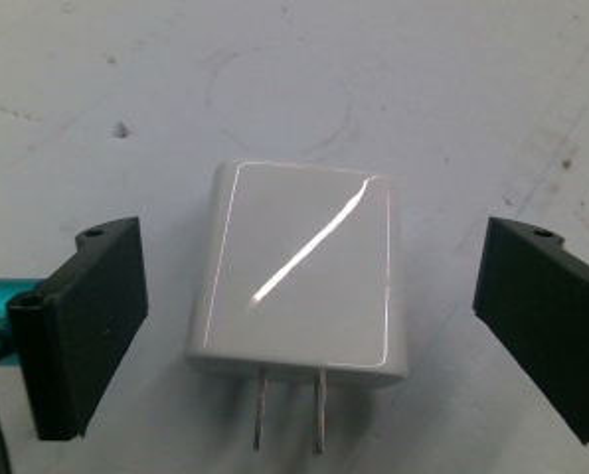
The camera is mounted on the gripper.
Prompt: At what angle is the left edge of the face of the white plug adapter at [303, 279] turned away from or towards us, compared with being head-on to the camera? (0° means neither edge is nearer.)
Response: 7° towards

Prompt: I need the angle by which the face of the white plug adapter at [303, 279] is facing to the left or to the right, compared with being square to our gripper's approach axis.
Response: 4° right

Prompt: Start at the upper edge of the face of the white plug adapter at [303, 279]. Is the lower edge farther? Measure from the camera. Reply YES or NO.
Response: NO

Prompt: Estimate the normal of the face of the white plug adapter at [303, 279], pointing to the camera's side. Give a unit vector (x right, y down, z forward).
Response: (0.09, -0.42, -0.90)

